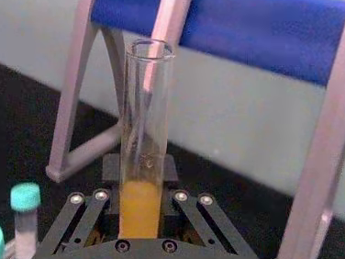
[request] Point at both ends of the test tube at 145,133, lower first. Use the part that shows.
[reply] 137,239 and 151,38
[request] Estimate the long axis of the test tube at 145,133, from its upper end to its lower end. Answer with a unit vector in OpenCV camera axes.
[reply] [-0.10, 0.84, 0.53]
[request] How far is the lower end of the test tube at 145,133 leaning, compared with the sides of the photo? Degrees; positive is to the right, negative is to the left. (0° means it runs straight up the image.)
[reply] -4
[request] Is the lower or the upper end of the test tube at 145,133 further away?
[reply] the lower end
